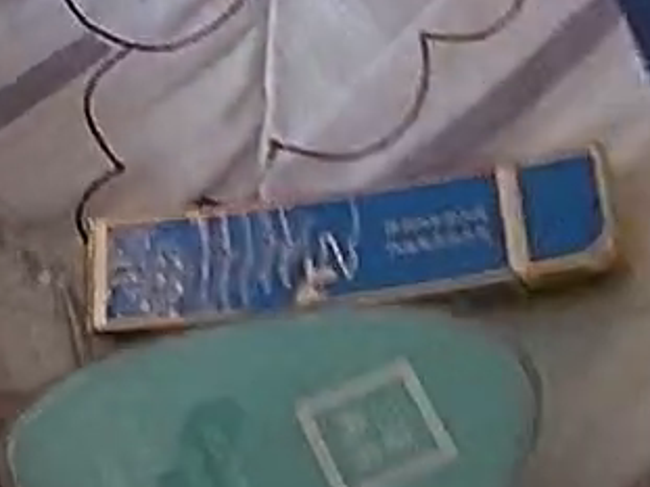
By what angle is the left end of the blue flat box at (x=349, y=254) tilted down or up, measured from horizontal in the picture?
Down by 8°.
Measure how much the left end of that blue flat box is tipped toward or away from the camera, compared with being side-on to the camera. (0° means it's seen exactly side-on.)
Away by 9°.
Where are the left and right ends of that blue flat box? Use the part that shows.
(x=81, y=280) and (x=613, y=204)
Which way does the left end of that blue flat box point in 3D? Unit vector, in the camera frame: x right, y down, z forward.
(-0.98, 0.13, 0.17)
